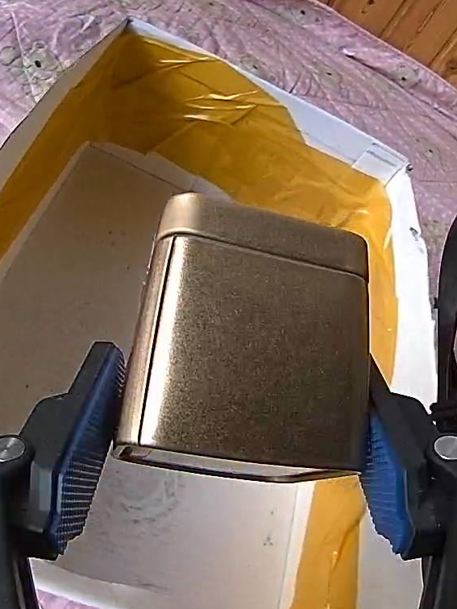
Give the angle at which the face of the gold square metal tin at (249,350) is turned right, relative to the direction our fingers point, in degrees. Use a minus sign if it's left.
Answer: 12
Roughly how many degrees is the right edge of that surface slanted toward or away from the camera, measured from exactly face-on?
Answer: away by 13 degrees
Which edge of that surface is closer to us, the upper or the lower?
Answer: lower
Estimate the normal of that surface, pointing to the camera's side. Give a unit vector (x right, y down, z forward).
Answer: x=0.18, y=-0.29, z=-0.94
